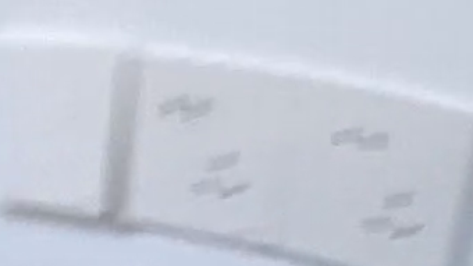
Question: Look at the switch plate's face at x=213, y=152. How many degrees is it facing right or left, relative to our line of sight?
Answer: 23 deg left

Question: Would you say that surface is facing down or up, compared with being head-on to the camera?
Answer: Down

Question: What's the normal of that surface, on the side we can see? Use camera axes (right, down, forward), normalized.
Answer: x=-0.36, y=0.15, z=-0.92

